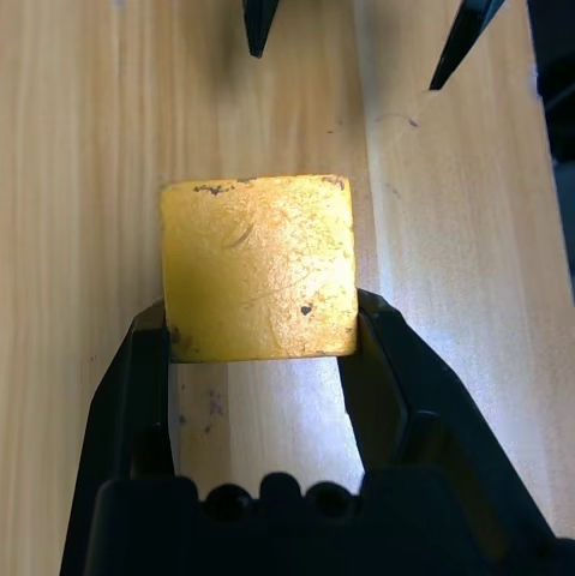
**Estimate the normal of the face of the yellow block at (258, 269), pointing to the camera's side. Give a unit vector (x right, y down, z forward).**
[0.13, -0.02, -0.99]

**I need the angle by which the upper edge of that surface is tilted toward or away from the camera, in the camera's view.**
away by 3°

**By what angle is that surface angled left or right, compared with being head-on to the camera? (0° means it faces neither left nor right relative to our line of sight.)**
right by 4°

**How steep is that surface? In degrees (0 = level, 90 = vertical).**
7°

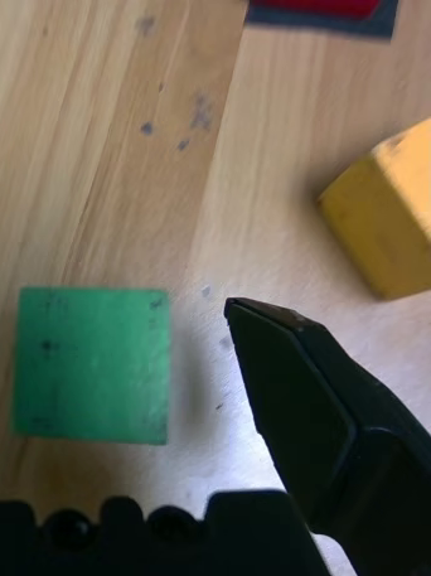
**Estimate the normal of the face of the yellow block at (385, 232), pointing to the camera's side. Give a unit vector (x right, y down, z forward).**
[-0.86, 0.43, -0.26]

